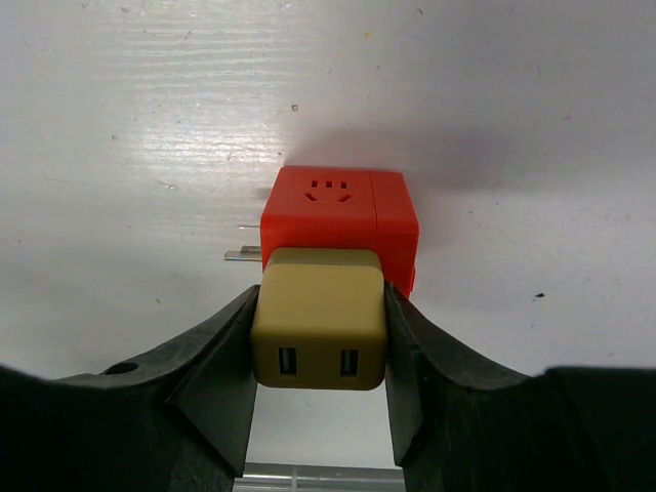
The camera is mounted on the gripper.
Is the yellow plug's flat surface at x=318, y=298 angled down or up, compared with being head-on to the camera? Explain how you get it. Normal (right, down, forward): [0.03, -0.75, -0.66]
Result: up
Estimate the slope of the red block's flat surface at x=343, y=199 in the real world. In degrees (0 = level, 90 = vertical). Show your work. Normal (right, down, forward): [0.04, -0.85, -0.53]
Up: [-0.01, 0.54, -0.84]
Result: 89 degrees
